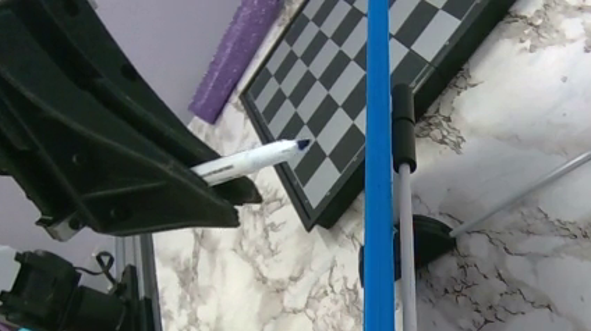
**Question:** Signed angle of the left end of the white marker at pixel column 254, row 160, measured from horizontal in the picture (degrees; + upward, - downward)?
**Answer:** -18

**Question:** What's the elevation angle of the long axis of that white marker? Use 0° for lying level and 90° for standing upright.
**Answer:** 8°.

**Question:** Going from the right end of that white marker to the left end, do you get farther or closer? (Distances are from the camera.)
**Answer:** Farther.

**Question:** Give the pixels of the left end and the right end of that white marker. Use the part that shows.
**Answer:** column 196, row 179 and column 310, row 142

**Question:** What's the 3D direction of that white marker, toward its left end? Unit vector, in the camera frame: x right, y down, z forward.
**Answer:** x=-0.70, y=0.22, z=0.68

